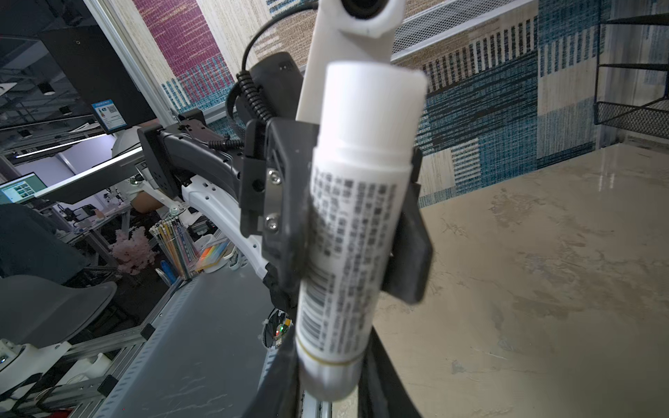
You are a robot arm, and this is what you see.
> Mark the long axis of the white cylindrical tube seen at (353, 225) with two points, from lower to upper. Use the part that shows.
(323, 400) and (381, 63)
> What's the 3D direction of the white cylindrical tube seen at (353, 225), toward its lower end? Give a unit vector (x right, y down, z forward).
x=-0.14, y=0.94, z=0.31
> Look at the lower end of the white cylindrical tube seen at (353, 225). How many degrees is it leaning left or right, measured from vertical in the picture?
10° left
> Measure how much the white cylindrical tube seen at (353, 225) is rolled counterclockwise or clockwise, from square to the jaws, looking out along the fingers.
8° clockwise
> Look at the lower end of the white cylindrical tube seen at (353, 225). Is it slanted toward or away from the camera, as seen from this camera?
away
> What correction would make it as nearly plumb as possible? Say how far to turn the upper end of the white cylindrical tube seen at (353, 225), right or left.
turn it 30° left
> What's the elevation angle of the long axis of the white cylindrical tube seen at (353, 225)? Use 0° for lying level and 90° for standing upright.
60°
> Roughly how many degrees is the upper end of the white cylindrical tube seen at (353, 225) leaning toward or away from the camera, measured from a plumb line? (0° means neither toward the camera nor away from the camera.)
3° away
